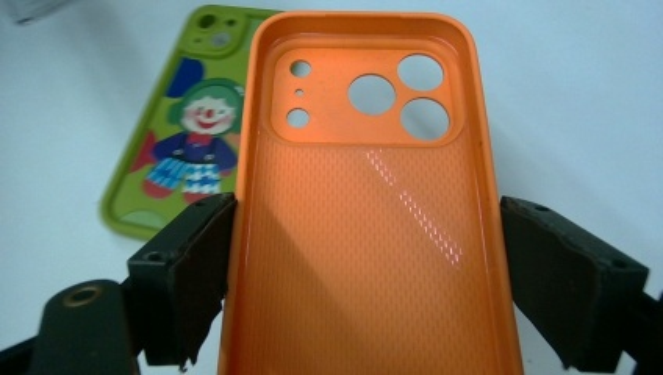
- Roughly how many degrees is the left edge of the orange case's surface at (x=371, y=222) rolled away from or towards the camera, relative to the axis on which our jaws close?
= 0°
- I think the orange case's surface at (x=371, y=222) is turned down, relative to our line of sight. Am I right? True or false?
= false
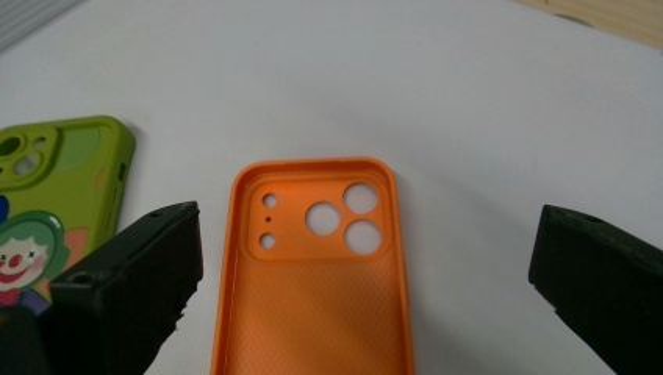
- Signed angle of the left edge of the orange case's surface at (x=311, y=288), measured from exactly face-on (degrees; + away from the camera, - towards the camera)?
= 8
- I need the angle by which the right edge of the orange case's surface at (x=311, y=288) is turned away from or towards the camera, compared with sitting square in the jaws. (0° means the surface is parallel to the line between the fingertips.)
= towards by 6°
